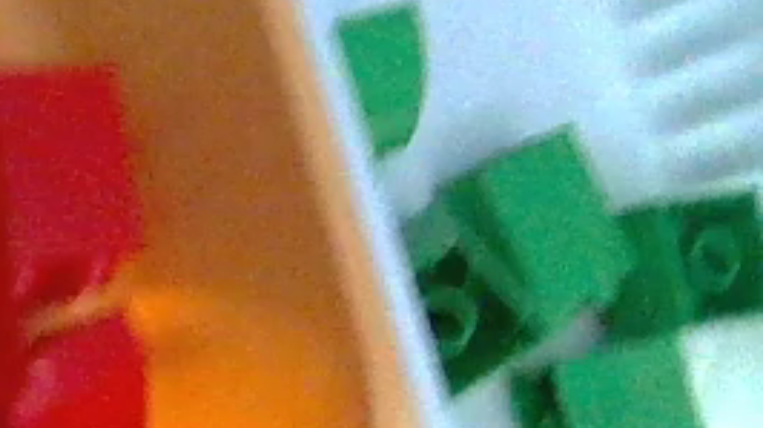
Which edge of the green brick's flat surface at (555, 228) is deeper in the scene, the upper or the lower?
the upper edge
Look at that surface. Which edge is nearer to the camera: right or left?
the left edge
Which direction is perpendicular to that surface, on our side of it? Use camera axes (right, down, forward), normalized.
[0.62, -0.26, -0.74]
